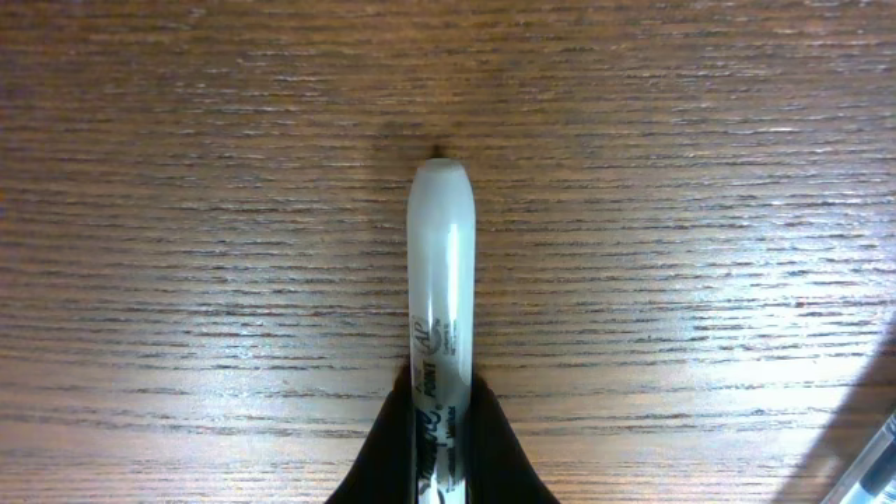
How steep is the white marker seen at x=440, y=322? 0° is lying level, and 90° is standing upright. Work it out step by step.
Ends: lower x=439, y=503; upper x=440, y=158
Axis, upper to lower (right, down, forward): [-0.01, 0.95, 0.30]
Up: [-0.03, 0.42, -0.91]
Result: 8 degrees
